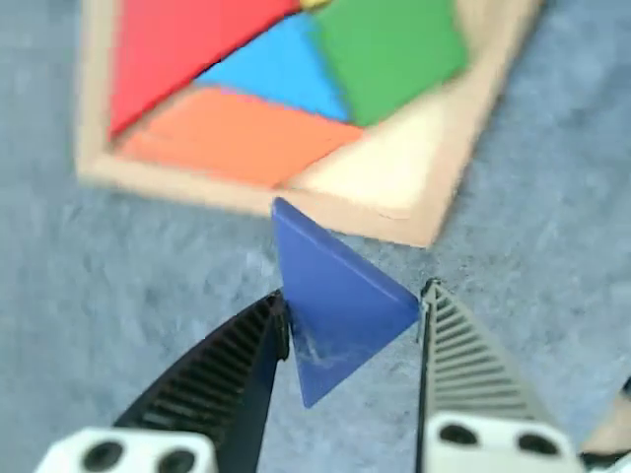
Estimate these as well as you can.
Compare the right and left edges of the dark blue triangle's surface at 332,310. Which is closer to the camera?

The right edge.

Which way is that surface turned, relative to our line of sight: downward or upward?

Downward.

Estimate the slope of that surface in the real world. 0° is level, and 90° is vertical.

9°.

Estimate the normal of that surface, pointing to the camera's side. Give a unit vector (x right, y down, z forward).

(-0.16, 0.48, -0.86)

